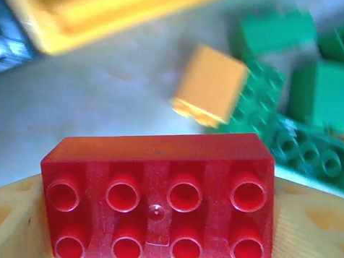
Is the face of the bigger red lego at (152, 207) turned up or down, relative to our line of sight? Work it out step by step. Normal (right, down, forward): x=0.02, y=0.30, z=-0.95
Result: down
